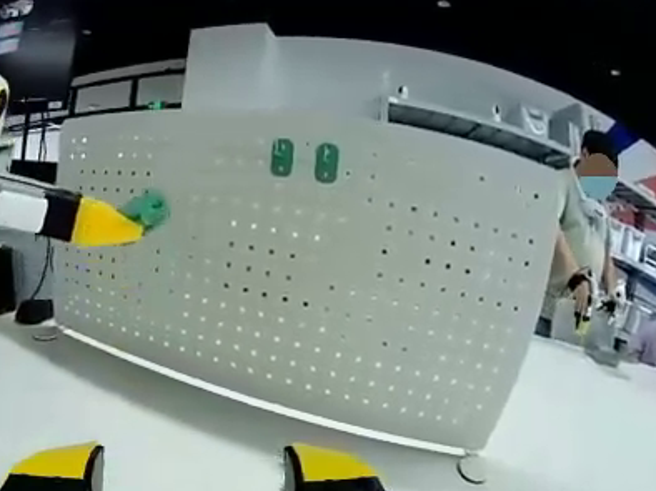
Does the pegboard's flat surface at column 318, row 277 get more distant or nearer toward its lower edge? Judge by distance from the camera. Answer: more distant
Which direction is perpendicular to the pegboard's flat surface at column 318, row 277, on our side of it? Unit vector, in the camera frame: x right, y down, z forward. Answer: [-0.10, 0.09, -0.99]
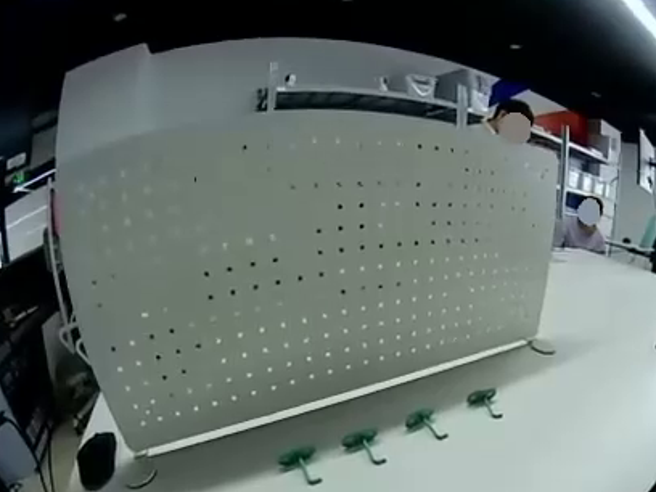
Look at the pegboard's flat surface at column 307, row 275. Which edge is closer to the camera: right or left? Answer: the left edge
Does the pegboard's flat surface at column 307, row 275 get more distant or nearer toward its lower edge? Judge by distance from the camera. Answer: more distant
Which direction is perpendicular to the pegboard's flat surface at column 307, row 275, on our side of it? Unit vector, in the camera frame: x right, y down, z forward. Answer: [0.32, 0.13, -0.94]
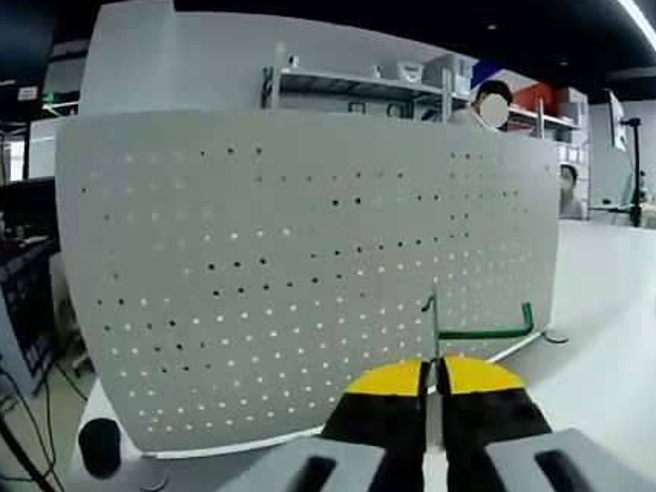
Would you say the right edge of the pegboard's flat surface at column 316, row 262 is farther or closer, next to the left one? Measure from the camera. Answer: farther
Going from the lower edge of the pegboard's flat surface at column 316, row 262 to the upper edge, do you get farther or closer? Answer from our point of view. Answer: closer
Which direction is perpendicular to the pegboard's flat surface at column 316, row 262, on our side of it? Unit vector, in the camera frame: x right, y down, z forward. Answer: [0.33, 0.19, -0.92]
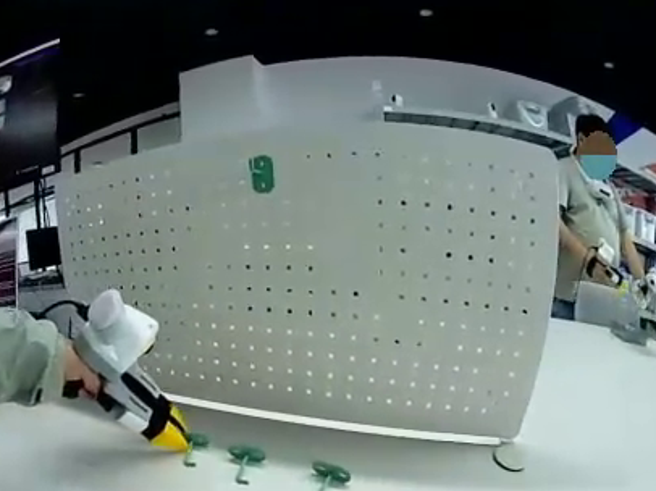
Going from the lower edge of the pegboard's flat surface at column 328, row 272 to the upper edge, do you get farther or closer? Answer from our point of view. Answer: closer
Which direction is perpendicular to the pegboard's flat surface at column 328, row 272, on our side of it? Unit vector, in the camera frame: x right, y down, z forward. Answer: [-0.14, 0.07, -0.99]
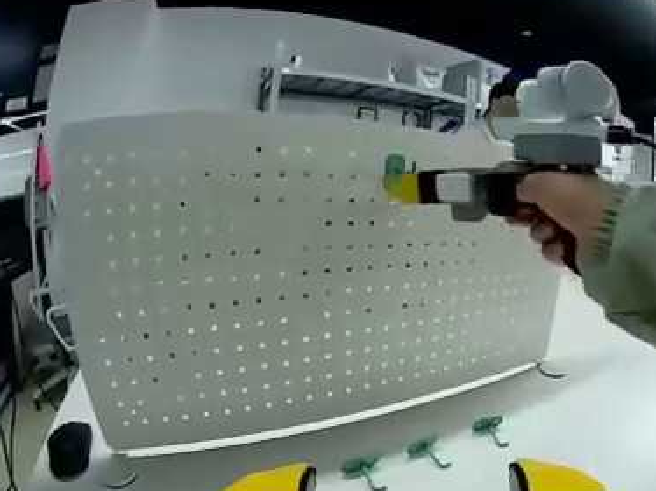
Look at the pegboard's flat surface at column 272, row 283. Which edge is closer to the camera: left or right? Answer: the left edge
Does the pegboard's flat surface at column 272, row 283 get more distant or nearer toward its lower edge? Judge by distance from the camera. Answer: more distant
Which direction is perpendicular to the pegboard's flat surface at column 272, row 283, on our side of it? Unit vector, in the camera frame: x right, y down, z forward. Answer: [0.32, 0.15, -0.93]
